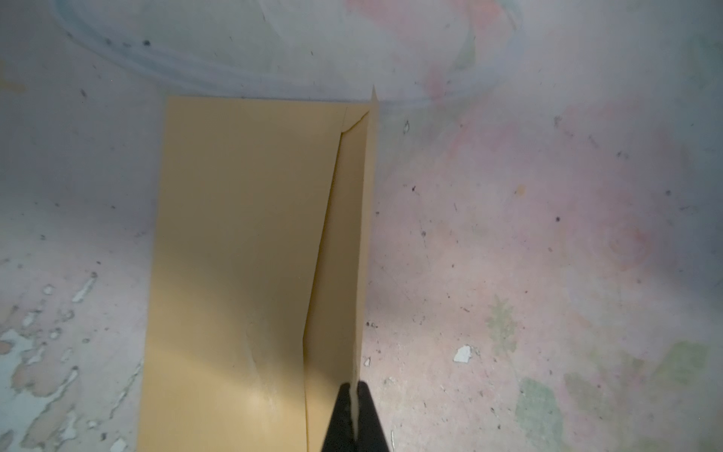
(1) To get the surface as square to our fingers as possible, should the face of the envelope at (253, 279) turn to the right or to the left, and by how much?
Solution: Turn it left by 7 degrees.
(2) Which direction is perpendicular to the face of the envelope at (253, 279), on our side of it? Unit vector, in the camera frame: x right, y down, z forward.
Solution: x=0.15, y=-0.11, z=-0.98
